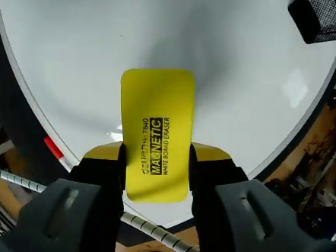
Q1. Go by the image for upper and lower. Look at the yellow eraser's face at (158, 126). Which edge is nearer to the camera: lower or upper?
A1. upper

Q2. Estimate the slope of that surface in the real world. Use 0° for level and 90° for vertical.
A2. 6°

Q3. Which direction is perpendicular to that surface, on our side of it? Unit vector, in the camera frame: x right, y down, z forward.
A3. x=0.04, y=0.23, z=-0.97

